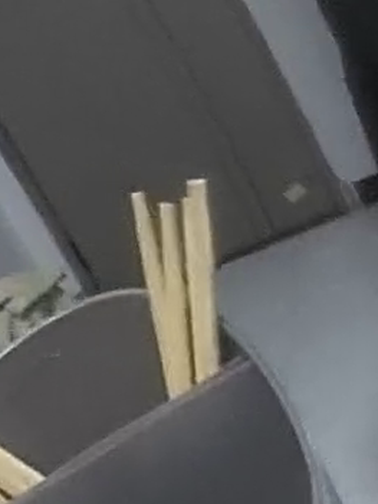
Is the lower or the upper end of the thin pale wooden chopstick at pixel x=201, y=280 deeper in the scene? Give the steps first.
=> Ends: upper x=194, y=179; lower x=206, y=381
Axis, lower to upper (right, down, forward): x=-0.06, y=-0.98, z=-0.17
Result: the lower end
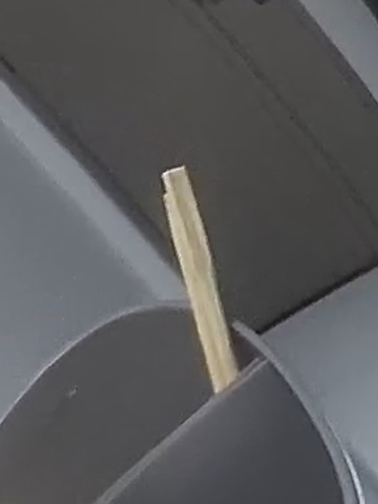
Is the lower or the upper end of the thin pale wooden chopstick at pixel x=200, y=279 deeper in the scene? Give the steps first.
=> Ends: upper x=171, y=169; lower x=228, y=389
Axis, lower to upper (right, down, forward): x=-0.25, y=-0.96, z=-0.12
Result: the lower end
